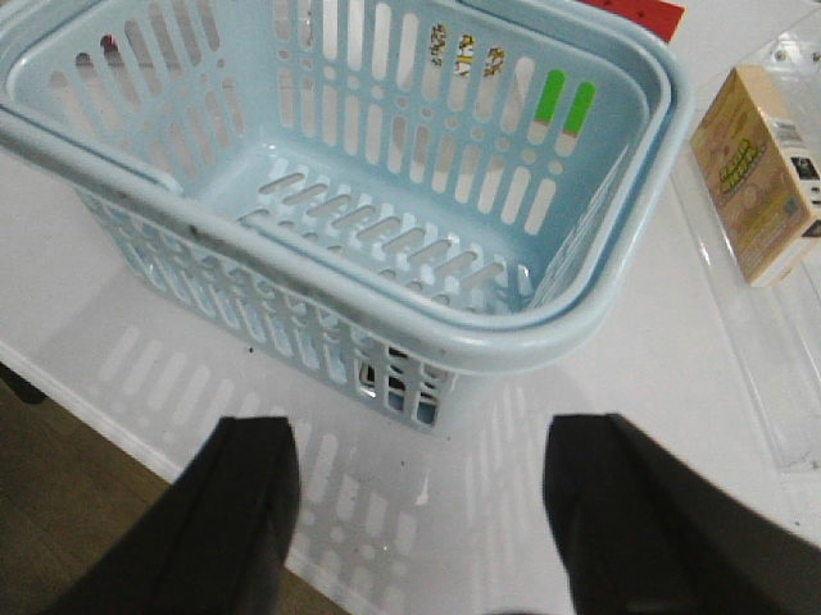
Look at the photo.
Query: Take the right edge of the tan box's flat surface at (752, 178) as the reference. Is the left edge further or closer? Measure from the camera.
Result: Further
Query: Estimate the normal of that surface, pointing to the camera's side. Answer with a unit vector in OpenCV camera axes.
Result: (-1.00, 0.00, -0.09)
